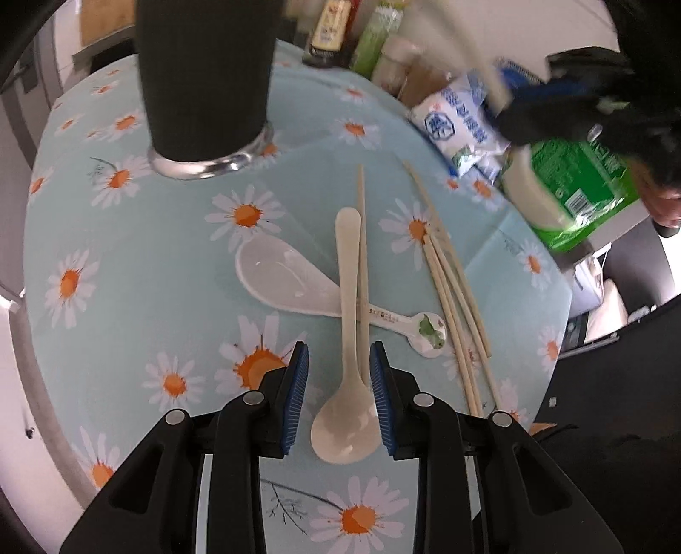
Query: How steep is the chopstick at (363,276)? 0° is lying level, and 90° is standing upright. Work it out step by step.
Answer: Ends: upper (360,164); lower (364,388)
Axis, lower to upper (right, down, forward): x=0.02, y=-0.88, z=0.47
Up: x=0.25, y=-0.41, z=-0.88
Result: 2°.
